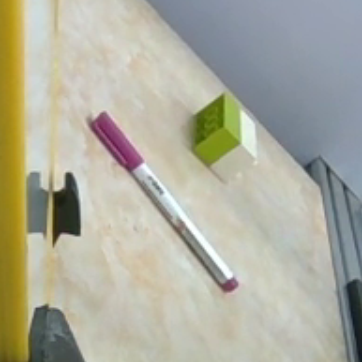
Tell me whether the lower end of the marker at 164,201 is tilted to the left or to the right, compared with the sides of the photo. right
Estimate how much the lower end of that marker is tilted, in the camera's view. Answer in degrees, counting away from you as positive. 6
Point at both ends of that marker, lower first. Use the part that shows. 234,289 and 96,116
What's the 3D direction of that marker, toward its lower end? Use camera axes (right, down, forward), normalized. [0.61, 0.78, 0.10]
